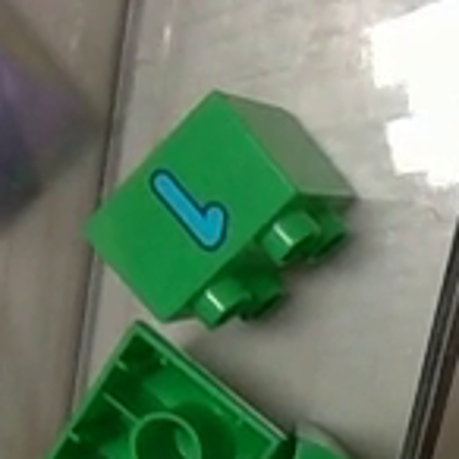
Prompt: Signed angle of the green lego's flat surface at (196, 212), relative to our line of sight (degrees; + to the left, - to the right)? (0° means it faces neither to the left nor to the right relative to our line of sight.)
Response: 24

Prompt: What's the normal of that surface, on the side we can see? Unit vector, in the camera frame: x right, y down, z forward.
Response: [-0.38, 0.02, -0.92]

